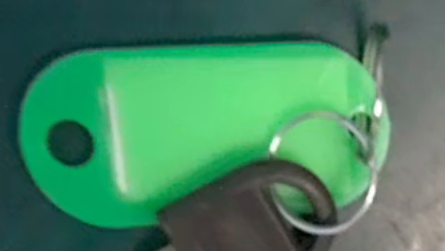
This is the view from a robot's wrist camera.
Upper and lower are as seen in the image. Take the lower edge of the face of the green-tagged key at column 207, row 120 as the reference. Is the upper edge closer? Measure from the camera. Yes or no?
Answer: Yes.
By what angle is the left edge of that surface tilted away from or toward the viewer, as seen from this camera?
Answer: Away from the viewer by 2°.
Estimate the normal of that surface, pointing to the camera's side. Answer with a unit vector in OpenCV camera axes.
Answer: x=-0.03, y=0.20, z=-0.98
